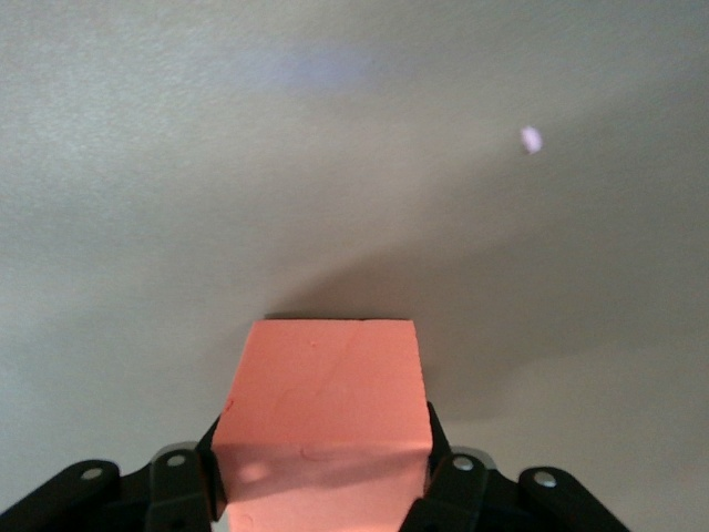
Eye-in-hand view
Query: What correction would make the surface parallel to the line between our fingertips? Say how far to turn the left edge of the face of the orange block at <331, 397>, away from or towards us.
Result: turn it away from us by 1 deg
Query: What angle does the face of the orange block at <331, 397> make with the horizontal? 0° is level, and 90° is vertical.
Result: 89 deg
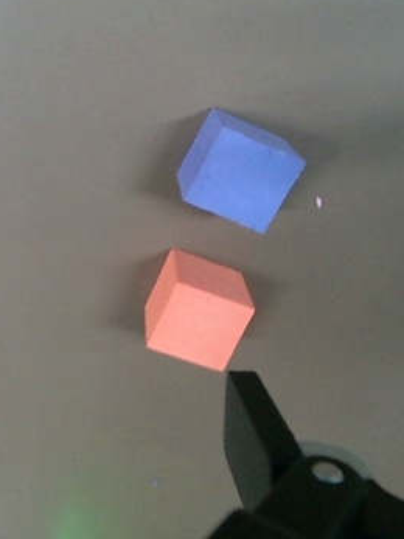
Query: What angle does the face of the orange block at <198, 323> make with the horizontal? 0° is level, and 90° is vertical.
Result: 1 deg
